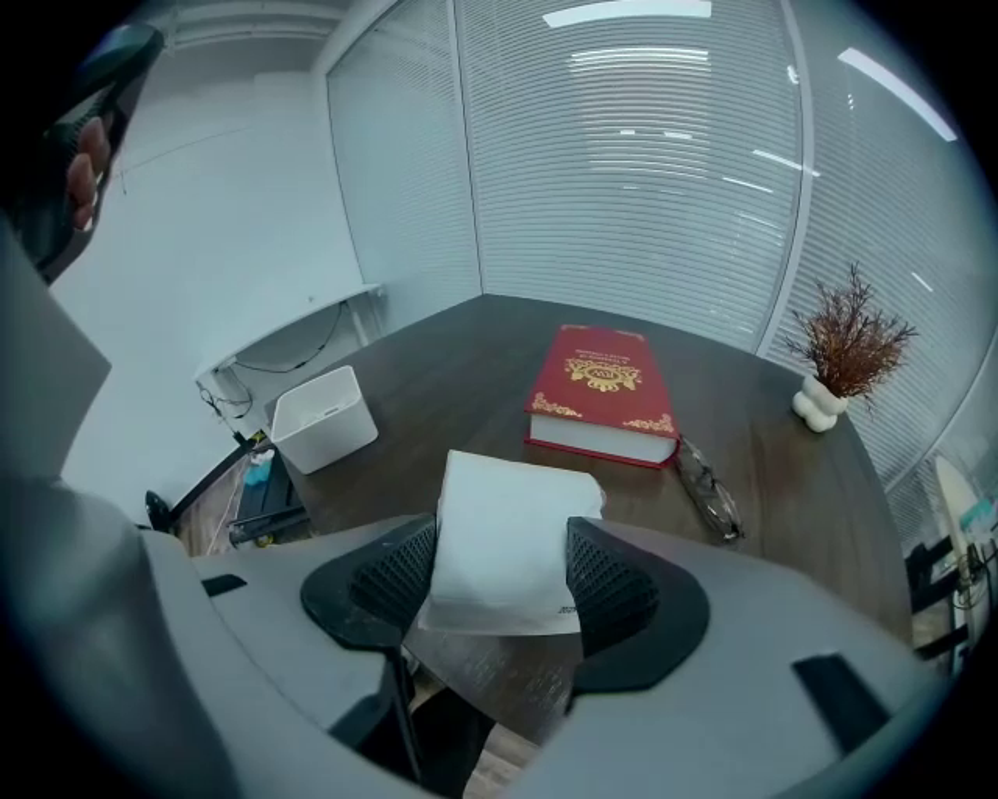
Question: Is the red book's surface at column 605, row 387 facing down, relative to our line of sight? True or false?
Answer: false

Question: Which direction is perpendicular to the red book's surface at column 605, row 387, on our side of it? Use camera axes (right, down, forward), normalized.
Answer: (-0.06, -0.78, -0.62)

